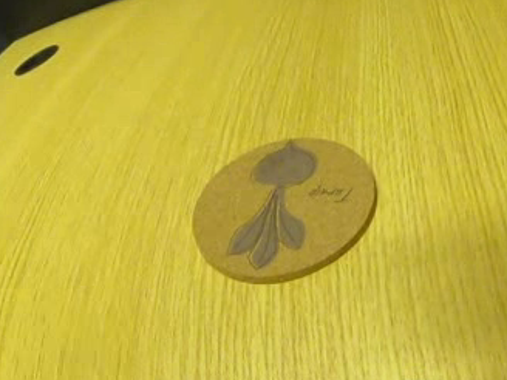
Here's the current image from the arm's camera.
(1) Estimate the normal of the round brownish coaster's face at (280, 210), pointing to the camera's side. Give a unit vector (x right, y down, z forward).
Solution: x=-0.30, y=-0.66, z=-0.69
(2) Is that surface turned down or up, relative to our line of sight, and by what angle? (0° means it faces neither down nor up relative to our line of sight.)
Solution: Up by 41°.
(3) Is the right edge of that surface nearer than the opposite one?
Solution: Yes.
